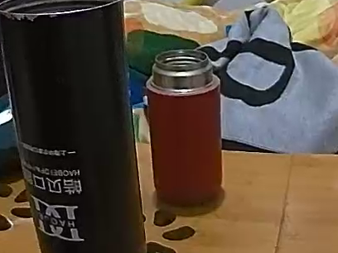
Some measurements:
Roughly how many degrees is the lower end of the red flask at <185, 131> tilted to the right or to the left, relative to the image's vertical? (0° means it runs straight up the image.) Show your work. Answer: Ends: lower <190, 212>; upper <180, 49>
Result: 4° right
